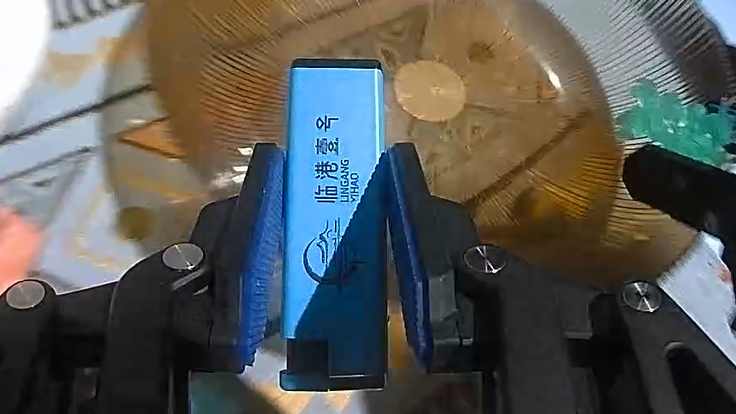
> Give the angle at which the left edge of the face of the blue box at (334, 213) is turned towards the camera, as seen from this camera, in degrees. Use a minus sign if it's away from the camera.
5
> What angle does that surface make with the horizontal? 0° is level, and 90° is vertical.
10°
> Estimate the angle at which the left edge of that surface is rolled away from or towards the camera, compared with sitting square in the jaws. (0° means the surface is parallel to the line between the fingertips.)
3° towards the camera
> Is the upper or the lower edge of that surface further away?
the upper edge
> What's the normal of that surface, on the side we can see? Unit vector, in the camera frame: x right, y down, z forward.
(0.14, -0.21, -0.97)
